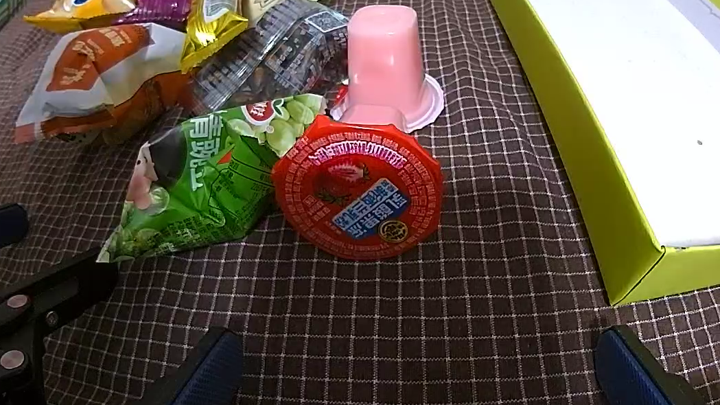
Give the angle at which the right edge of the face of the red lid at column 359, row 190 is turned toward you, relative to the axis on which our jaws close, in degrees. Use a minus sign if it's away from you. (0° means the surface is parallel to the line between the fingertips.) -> 2
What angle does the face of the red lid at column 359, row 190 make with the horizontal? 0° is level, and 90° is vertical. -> 70 degrees
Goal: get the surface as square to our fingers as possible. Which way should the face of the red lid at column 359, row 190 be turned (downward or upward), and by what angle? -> turn it 20 degrees up
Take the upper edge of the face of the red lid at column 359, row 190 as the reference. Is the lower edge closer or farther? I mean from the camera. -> farther
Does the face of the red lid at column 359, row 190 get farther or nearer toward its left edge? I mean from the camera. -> farther
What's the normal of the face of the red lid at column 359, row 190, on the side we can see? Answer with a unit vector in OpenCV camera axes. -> (-0.14, 0.56, -0.82)
